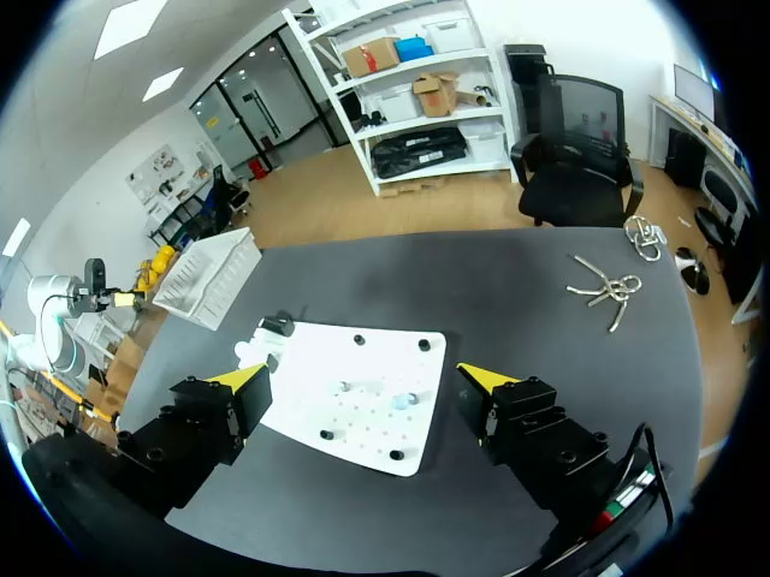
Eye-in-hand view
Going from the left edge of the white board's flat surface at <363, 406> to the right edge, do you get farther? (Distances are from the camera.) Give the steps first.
Normal (right, down, forward): x=-0.33, y=-0.61, z=-0.73
Result: No
